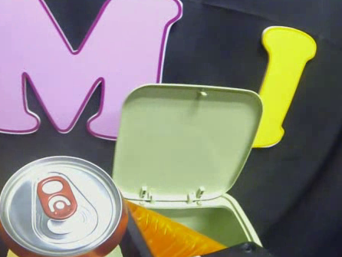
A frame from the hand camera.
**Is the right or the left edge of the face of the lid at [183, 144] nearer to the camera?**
Left

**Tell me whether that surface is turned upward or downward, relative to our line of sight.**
Down

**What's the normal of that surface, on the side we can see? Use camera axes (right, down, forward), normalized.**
(0.21, 0.43, -0.88)

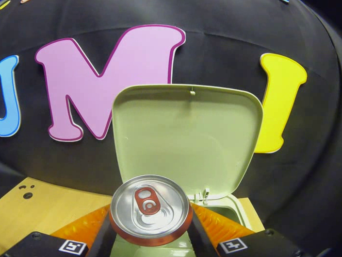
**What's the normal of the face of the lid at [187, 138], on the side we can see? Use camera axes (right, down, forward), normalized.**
(-0.01, 0.35, -0.94)

